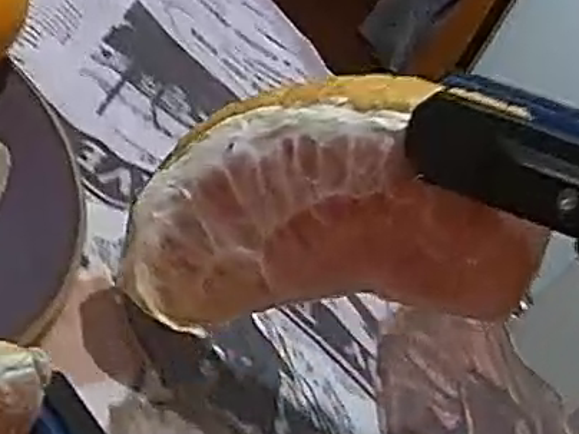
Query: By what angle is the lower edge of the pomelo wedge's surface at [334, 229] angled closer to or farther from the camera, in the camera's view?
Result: 37 degrees farther from the camera
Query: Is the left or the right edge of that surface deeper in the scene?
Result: The left edge
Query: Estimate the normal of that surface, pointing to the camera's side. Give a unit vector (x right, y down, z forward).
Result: [-0.15, 0.59, -0.79]
